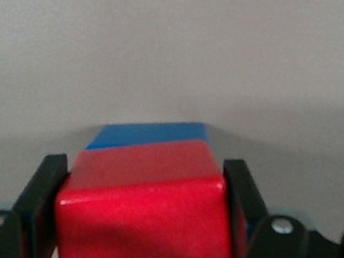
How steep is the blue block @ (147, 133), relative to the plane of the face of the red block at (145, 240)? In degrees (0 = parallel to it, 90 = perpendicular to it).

7°

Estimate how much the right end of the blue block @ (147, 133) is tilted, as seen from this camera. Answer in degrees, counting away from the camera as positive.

6

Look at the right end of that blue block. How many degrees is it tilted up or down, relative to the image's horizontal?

4° up

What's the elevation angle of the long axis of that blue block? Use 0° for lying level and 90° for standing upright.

11°

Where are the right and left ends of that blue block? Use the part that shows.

(206, 129) and (86, 138)

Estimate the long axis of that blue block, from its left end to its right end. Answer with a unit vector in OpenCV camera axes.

(0.99, -0.07, 0.15)

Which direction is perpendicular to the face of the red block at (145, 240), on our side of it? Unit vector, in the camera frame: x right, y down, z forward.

(0.04, 0.26, -0.96)

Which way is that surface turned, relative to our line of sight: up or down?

down

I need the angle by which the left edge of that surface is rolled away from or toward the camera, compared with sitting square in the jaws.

3° toward the camera

